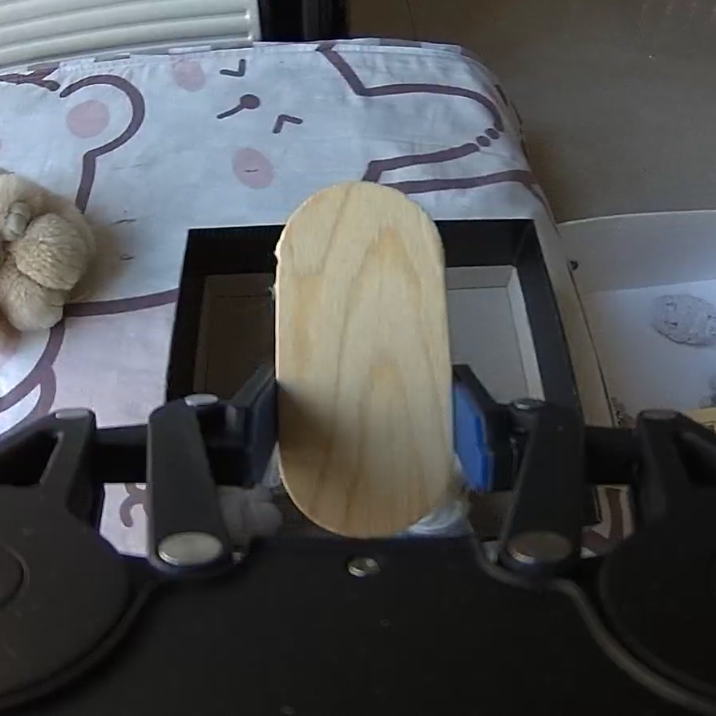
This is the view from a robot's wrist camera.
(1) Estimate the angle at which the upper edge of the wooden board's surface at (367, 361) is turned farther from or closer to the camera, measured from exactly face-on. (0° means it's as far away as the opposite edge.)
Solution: 3 degrees farther
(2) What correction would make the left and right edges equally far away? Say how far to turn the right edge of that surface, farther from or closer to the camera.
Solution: Turn it 1 degree farther from the camera
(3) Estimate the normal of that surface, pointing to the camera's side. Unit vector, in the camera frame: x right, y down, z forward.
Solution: x=-0.03, y=-0.06, z=-1.00
